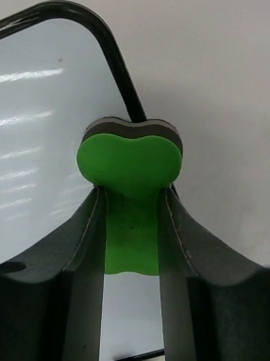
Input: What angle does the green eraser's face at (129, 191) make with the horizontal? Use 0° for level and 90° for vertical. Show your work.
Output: Normal (right, down, forward): (-0.05, 0.47, -0.88)
Up: (-0.25, -0.14, -0.96)
Result: 38°
